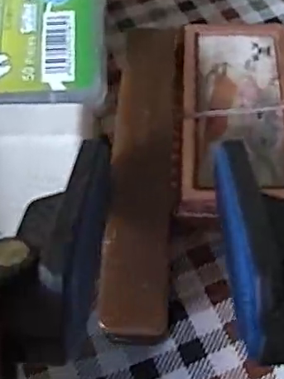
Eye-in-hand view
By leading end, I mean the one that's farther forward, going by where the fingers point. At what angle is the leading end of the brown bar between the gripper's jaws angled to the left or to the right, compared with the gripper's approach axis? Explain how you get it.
Ends: upper (x=154, y=26); lower (x=130, y=342)
Axis, lower to upper (right, down, forward): (0.07, -0.90, 0.44)
Fingers: (0.02, -0.55, 0.83)
Result: 3 degrees right.

